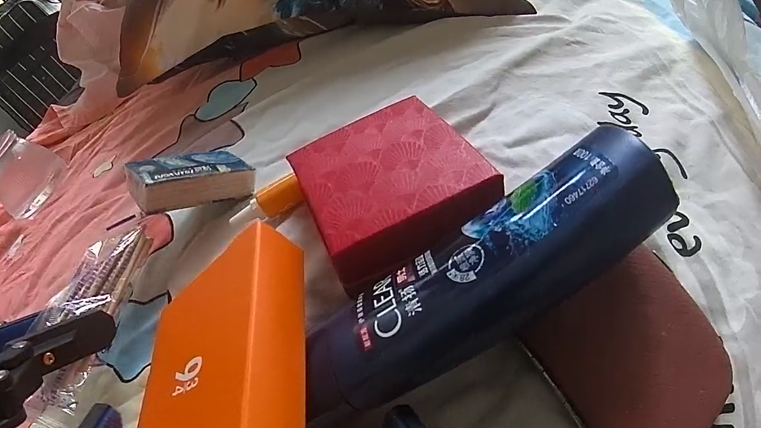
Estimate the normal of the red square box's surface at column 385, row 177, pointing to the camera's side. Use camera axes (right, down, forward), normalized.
[-0.23, -0.64, -0.73]
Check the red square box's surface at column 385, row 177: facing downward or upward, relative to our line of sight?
Up
